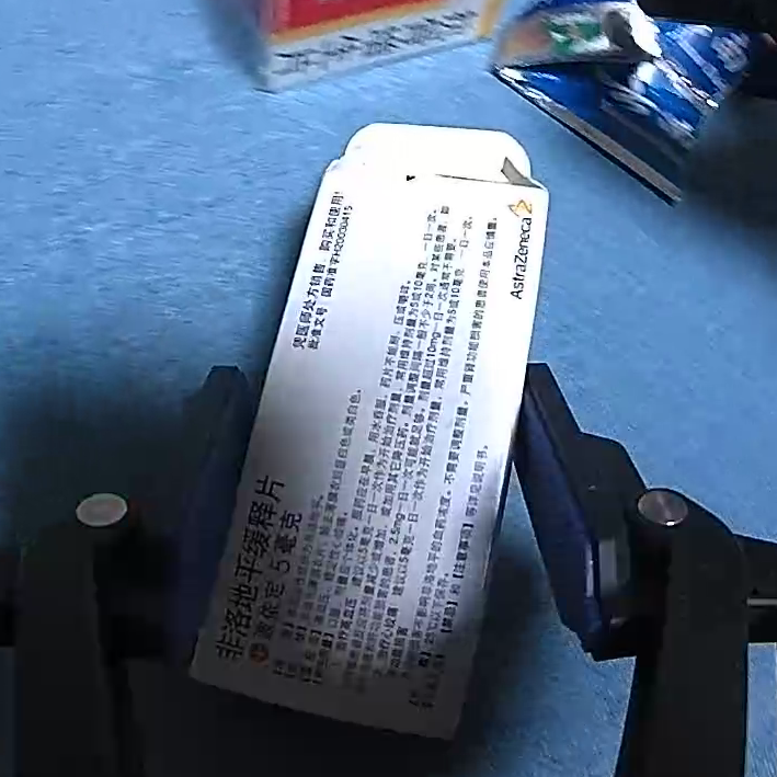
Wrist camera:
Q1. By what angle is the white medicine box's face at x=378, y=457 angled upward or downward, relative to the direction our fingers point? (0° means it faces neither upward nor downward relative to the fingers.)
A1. upward by 44°

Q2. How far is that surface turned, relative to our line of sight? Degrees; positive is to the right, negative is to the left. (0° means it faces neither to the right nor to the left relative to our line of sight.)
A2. -8

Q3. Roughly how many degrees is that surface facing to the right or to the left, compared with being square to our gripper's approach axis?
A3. to the left by 13°

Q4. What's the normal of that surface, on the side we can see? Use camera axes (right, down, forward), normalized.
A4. [-0.13, -0.23, -0.96]

